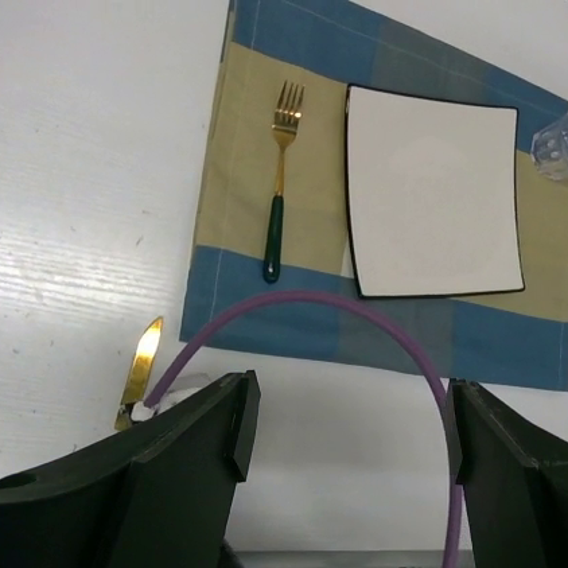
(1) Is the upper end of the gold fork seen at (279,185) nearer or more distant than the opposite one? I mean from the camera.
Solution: more distant
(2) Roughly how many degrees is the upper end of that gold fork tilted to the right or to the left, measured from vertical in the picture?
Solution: 6 deg to the right
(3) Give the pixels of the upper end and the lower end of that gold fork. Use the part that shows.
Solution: (290,81) and (269,282)
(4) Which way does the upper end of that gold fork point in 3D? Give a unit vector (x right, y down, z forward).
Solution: [0.10, -0.99, 0.11]
